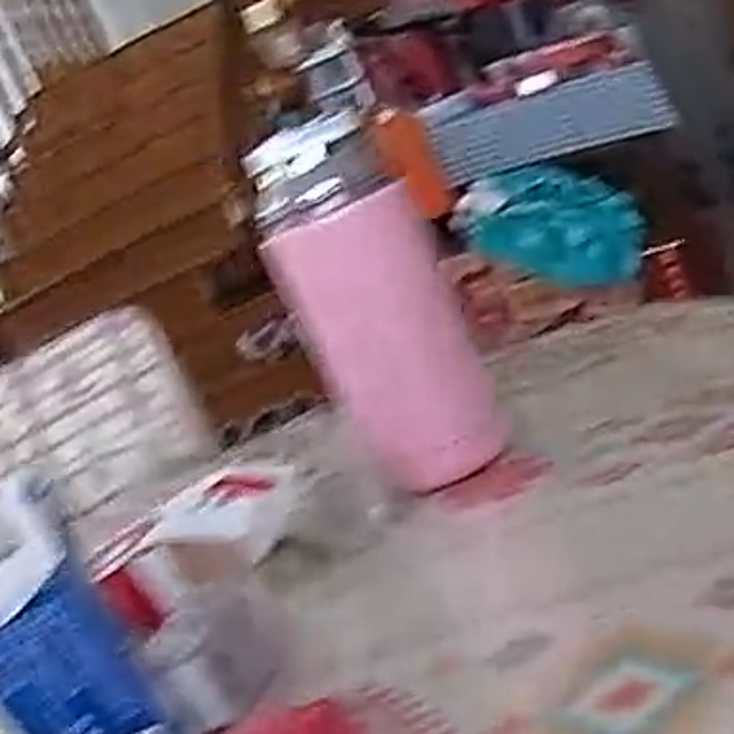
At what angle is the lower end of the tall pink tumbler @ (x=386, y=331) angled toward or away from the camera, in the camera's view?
10° away
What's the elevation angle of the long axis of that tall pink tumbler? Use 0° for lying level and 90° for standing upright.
88°
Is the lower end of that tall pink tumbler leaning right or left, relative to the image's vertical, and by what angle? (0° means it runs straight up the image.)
22° right
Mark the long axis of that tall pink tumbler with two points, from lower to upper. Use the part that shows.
(x=447, y=484) and (x=324, y=179)
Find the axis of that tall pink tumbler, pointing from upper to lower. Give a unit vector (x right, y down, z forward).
[0.37, 0.91, 0.19]
